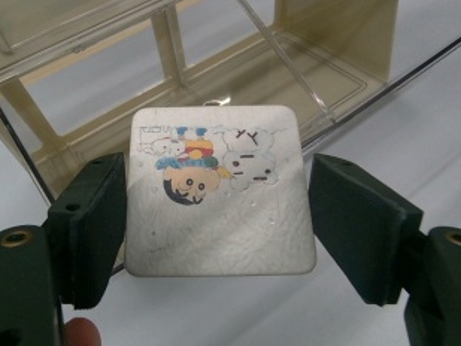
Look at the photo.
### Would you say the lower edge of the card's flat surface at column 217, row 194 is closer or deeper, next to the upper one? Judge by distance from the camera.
Closer.

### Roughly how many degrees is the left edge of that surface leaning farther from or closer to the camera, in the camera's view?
2 degrees closer.

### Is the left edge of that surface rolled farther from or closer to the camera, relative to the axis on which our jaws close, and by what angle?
2 degrees farther.

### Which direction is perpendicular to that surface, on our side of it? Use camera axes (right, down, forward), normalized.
(0.07, -0.26, -0.96)

